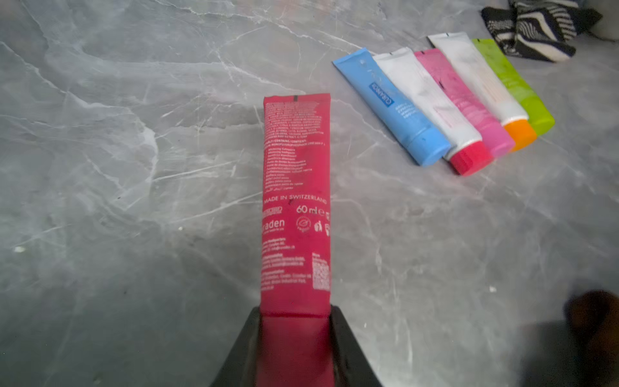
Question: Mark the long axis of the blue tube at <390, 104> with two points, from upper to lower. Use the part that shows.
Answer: <341, 49> and <439, 159>

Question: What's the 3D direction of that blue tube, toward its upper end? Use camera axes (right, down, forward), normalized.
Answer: (-0.47, -0.80, 0.38)

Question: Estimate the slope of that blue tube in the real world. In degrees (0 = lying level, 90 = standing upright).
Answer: 6 deg

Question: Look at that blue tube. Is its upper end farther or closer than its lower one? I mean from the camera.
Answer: Farther

